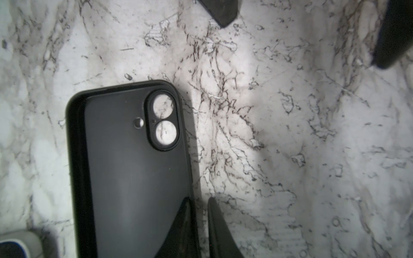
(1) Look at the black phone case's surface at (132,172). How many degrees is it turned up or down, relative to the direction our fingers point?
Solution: 31 deg up
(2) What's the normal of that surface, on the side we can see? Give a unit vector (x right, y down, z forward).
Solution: [0.07, -0.05, -1.00]
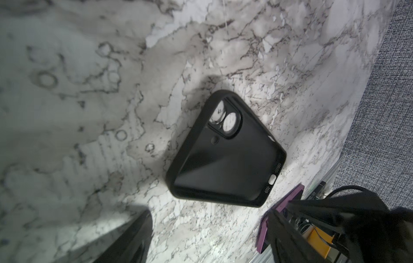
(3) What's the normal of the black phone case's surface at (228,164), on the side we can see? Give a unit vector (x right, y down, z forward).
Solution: [0.59, 0.30, -0.75]
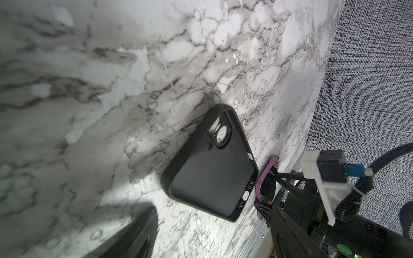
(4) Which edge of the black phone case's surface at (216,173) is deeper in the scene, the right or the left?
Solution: right
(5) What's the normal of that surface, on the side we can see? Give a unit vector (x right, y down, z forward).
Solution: [0.70, 0.27, -0.66]
